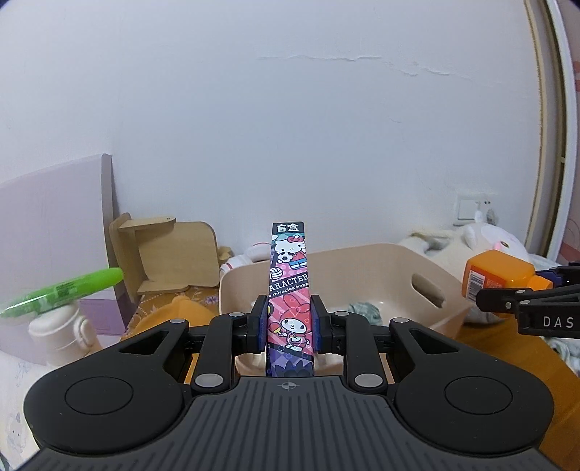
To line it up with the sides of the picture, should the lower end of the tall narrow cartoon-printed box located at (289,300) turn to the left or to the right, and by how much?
turn it 2 degrees left
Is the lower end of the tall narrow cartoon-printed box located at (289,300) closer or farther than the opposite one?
closer
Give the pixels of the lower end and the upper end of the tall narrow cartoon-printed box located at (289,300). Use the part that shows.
(292,377) and (286,222)
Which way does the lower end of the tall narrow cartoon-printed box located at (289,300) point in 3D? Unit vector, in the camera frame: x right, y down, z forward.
(0.04, 0.65, -0.76)
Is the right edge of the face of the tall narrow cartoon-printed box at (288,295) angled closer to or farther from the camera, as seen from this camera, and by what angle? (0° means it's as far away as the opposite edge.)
4 degrees closer
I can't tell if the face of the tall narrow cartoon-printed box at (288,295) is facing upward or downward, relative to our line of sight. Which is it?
up
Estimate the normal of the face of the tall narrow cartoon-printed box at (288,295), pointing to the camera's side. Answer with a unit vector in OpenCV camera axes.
(-0.06, -0.75, -0.66)
